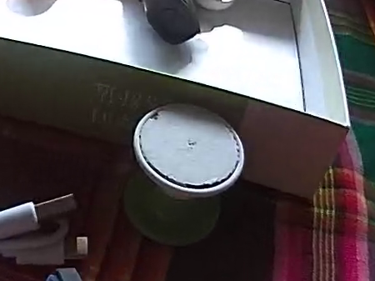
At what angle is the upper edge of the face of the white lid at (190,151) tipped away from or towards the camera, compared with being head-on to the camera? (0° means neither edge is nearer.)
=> Away by 41 degrees.
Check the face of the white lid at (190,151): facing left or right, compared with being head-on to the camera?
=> Right.
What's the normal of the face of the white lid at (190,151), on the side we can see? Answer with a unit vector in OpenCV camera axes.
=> (0.22, -0.66, -0.72)
